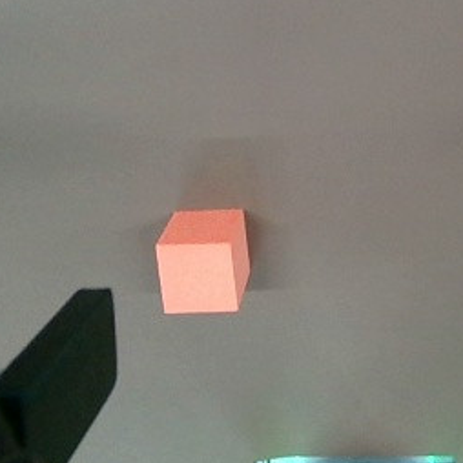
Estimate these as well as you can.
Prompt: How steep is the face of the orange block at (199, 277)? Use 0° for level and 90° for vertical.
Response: 2°.

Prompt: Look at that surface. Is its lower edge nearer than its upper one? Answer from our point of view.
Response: No.

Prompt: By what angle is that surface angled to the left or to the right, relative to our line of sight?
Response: 14° left.

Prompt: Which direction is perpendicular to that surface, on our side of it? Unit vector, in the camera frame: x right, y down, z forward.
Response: (-0.17, 0.46, -0.87)

